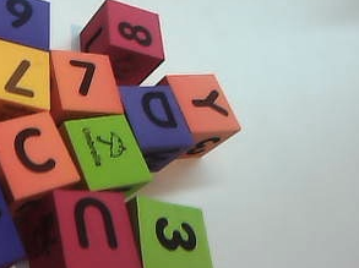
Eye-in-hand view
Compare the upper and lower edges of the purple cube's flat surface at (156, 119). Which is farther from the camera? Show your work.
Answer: Normal (right, down, forward): x=0.57, y=-0.46, z=-0.68
Result: The upper edge
